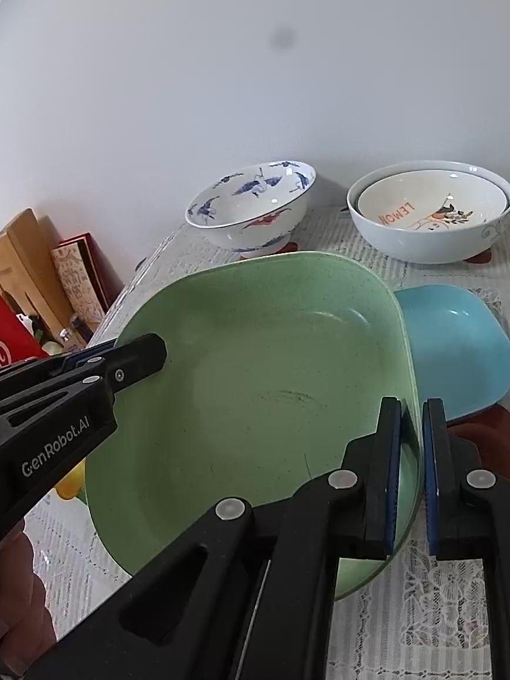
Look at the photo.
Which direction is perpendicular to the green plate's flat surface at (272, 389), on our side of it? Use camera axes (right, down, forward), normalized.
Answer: (-0.46, -0.43, -0.78)
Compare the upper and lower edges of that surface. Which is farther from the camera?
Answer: the upper edge
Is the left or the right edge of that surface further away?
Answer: the left edge
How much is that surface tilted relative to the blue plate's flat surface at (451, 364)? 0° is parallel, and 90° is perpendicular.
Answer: 14 degrees
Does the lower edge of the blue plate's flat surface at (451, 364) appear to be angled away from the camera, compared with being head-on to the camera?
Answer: no
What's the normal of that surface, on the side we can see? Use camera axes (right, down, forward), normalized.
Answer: (-0.38, -0.63, -0.68)
